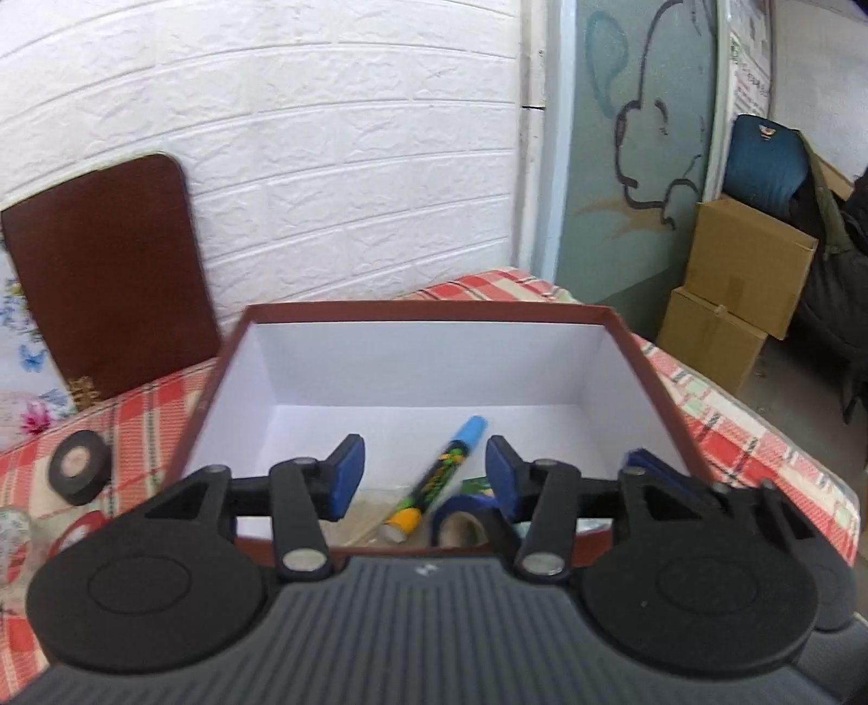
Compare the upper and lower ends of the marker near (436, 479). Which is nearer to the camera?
lower

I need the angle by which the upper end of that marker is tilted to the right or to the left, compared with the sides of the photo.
37 degrees right

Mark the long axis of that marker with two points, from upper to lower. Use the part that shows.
(481, 416) and (388, 540)

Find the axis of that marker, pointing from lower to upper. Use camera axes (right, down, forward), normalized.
[0.50, -0.49, 0.71]

